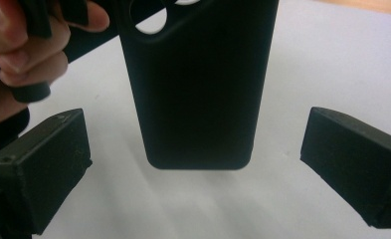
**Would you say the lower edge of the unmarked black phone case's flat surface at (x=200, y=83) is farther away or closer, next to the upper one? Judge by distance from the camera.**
farther away

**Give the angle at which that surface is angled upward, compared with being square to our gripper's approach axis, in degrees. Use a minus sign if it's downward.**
-13

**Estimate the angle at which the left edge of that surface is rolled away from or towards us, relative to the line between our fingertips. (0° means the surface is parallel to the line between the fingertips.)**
5 deg away from us

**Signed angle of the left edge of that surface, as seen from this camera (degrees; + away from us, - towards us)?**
0

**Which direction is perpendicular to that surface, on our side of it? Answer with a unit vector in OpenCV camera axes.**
(-0.02, 0.51, -0.86)

